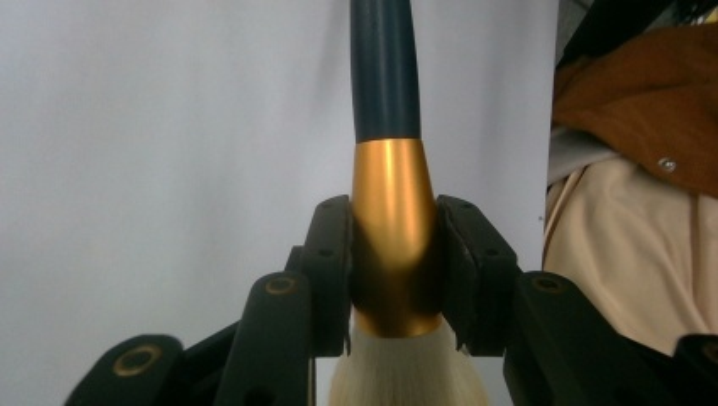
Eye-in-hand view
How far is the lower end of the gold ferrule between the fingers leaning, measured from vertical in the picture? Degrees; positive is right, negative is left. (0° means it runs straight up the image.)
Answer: 2
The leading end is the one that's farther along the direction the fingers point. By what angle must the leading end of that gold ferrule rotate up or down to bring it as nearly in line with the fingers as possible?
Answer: Turn it 73 degrees down
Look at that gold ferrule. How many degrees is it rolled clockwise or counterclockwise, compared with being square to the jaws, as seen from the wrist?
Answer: 2 degrees counterclockwise
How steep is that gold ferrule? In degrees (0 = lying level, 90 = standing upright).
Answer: 14 degrees
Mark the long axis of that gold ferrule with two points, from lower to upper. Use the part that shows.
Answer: (399,336) and (391,138)
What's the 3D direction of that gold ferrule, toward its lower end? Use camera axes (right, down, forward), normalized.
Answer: (0.04, 1.00, 0.00)
